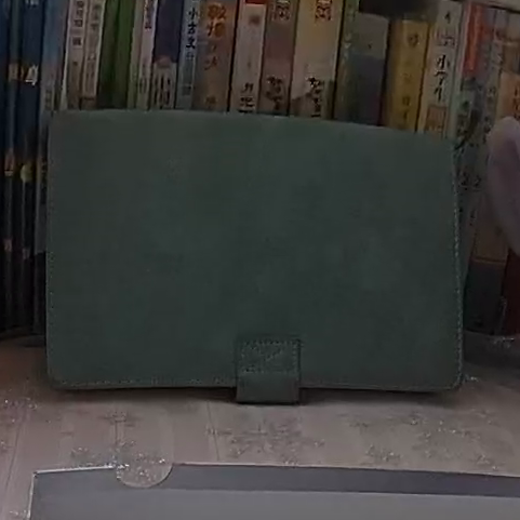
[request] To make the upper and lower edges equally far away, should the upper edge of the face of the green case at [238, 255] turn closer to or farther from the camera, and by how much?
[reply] Turn it closer to the camera by 12 degrees
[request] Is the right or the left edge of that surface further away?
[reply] Right
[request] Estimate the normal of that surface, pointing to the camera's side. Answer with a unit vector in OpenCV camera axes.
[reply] (0.21, -0.20, -0.96)
